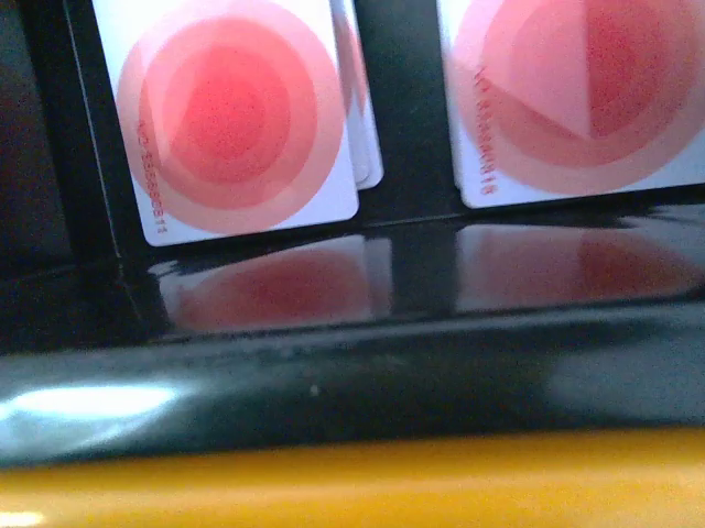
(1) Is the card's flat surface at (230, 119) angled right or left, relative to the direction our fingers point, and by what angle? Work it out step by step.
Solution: Normal (right, down, forward): (-0.09, 0.17, -0.98)
Fingers: (0.00, -0.44, 0.90)
Result: left by 5°
